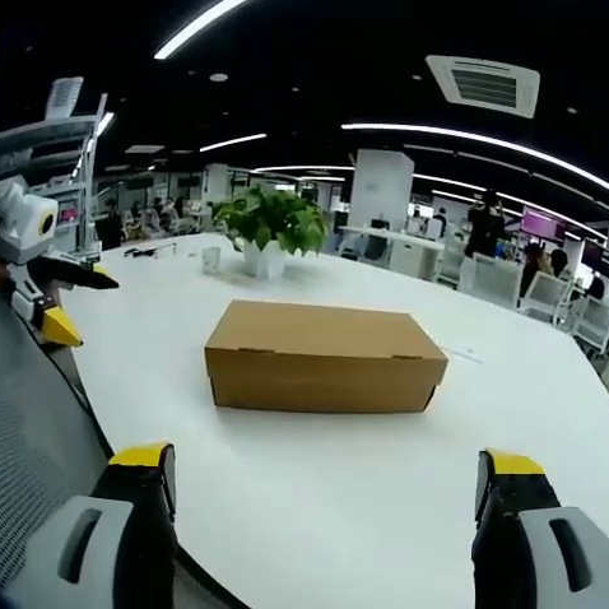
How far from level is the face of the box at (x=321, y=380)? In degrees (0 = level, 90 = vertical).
89°.

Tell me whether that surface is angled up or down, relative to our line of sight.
Down.

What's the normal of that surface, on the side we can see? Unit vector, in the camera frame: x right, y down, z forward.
[0.02, 0.39, -0.92]

